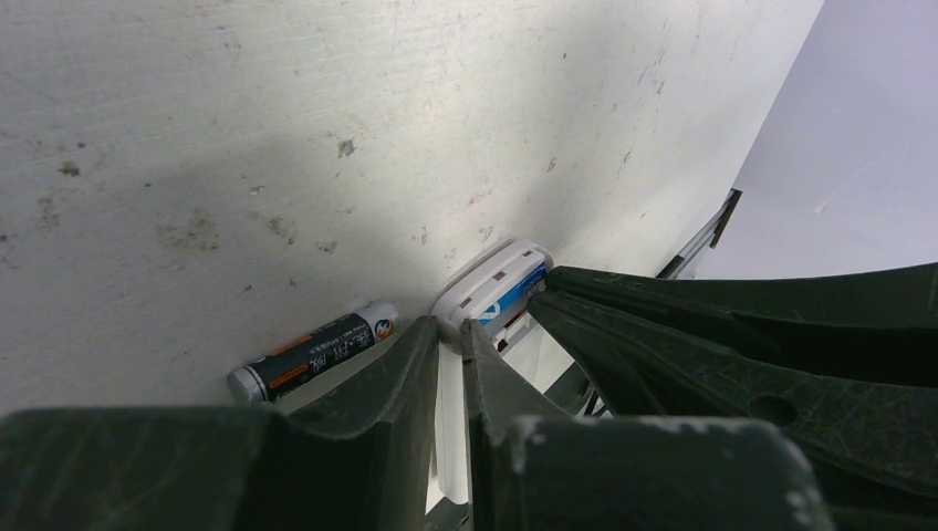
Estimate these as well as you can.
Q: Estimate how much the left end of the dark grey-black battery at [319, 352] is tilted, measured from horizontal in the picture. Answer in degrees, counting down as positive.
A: 29
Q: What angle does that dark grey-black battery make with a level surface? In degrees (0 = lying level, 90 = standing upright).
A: 2°
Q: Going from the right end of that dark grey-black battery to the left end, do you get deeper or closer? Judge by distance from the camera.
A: Closer
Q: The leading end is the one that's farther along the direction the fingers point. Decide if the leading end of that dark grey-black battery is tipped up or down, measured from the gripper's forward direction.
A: Down
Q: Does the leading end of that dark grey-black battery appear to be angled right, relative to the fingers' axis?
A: Yes
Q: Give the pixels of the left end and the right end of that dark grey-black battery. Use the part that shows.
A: [234, 398] and [396, 310]
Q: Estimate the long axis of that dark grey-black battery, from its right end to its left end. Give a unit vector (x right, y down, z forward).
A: x=-0.59, y=0.31, z=-0.74
